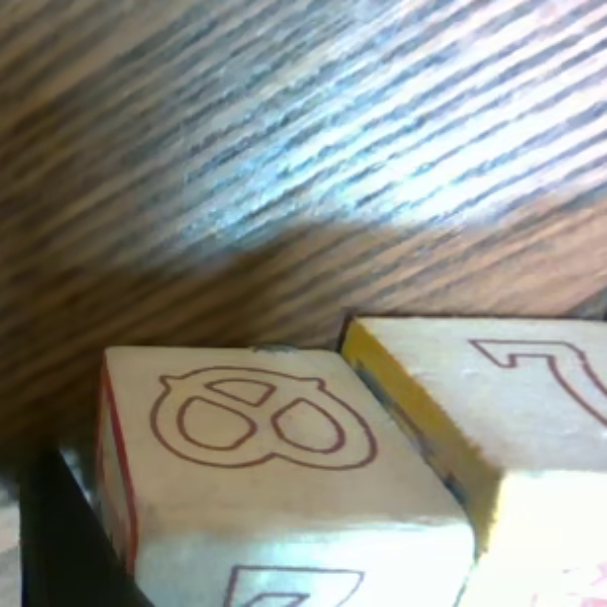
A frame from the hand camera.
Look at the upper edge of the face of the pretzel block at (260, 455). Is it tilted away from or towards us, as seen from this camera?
away
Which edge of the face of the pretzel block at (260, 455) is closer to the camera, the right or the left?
left
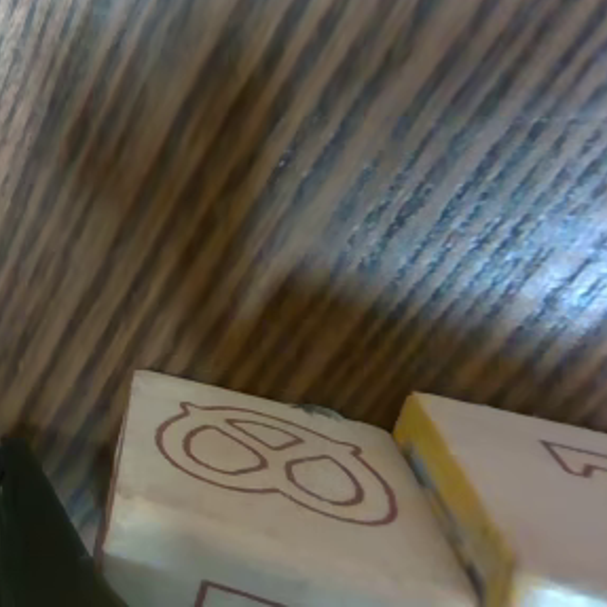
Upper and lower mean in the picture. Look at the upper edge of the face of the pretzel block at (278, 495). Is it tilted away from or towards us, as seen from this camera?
away
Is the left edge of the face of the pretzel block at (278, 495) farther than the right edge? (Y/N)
N
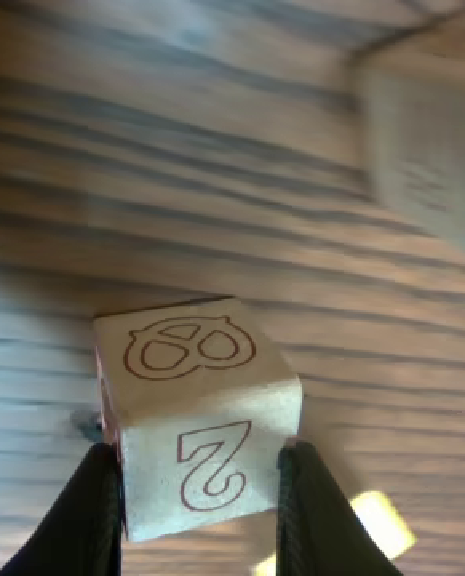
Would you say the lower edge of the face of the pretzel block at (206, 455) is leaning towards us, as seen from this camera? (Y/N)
N
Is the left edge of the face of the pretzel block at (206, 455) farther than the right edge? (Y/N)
N
